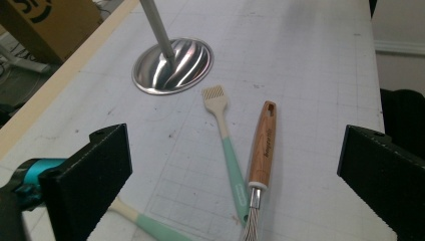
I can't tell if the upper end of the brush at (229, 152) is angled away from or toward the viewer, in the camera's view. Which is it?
away
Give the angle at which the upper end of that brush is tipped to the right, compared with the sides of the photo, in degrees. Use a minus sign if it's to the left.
-14
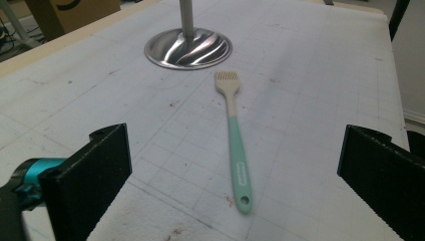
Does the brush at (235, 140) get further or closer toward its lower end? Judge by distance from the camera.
closer
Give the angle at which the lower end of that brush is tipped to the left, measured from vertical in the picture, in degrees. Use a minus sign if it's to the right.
-8
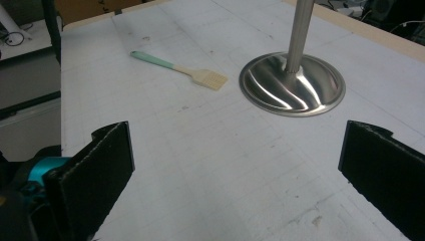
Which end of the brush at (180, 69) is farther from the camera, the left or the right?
left
